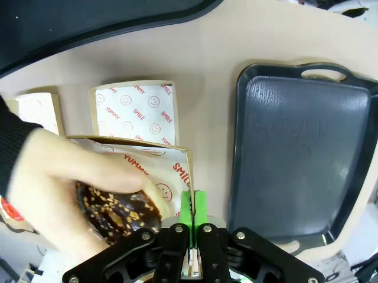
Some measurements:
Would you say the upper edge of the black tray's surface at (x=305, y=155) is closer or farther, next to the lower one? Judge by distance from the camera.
closer
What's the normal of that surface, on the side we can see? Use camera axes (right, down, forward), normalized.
[-0.05, 0.40, -0.92]
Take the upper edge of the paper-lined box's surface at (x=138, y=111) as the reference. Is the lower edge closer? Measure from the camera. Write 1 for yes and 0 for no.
0
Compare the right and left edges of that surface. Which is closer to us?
the right edge
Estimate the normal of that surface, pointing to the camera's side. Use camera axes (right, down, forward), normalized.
[-0.07, 0.38, -0.92]
